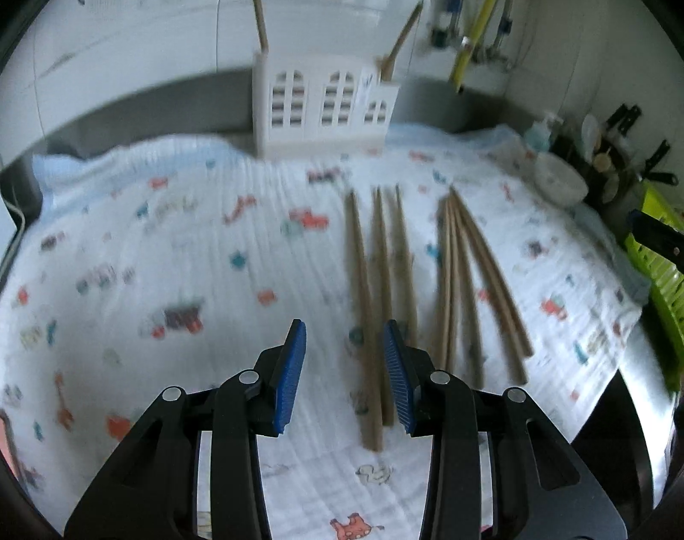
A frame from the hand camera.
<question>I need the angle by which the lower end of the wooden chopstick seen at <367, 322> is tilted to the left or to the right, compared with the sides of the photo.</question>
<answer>5° to the right</answer>
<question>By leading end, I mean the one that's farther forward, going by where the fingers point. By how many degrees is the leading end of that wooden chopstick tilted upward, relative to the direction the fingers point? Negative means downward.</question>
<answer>35</answer>
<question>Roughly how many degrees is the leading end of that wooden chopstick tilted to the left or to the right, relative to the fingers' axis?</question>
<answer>3° to the left</answer>
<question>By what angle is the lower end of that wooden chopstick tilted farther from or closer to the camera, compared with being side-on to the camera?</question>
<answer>34° closer to the camera</answer>
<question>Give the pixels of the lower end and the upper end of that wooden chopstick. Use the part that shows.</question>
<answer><377, 451> and <353, 191></answer>
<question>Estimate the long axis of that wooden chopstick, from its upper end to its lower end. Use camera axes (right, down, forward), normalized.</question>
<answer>x=0.03, y=0.79, z=-0.61</answer>
